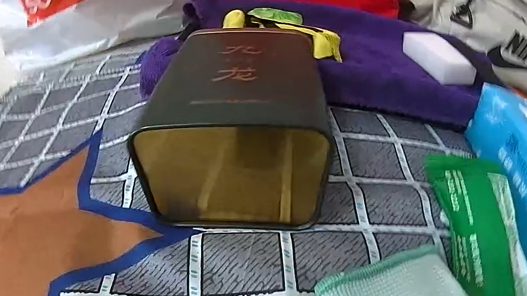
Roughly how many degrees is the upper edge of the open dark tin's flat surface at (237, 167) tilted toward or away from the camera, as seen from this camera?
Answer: 44 degrees toward
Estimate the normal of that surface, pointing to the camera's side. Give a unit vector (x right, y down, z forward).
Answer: x=-0.03, y=0.64, z=-0.76
